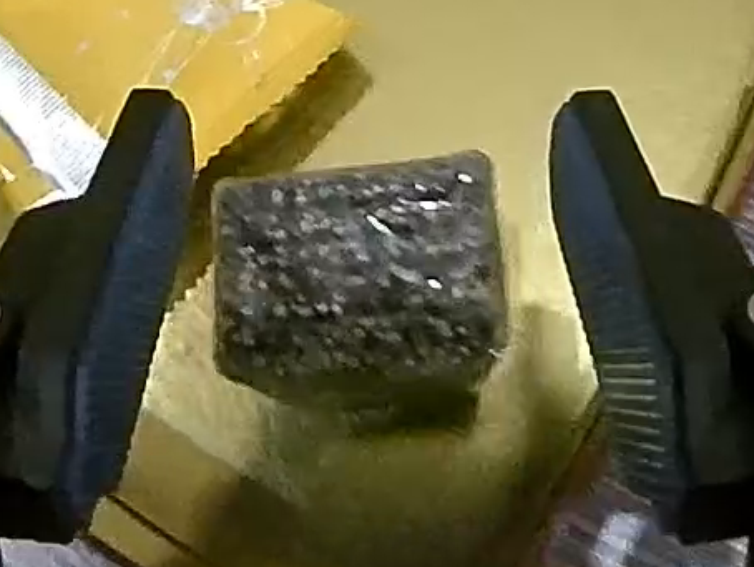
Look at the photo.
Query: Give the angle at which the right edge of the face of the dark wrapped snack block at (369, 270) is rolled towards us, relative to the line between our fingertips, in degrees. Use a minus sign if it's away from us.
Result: 5
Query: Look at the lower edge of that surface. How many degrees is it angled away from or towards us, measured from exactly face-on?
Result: 7 deg towards us.
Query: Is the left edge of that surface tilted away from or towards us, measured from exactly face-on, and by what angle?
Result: 5 deg away from us.
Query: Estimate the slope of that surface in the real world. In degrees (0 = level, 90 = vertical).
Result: 5 deg.
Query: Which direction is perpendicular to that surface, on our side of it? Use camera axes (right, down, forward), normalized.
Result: x=-0.08, y=-0.12, z=-0.99
